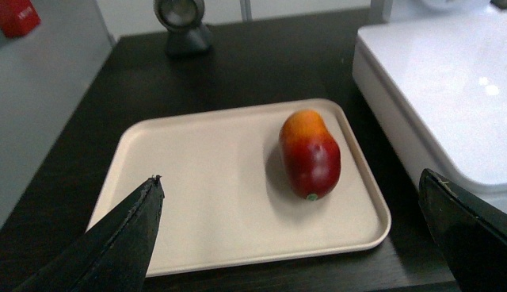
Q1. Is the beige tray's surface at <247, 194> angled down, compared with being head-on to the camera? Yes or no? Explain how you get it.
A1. Normal (right, down, forward): x=-0.12, y=-0.69, z=-0.71
Result: no

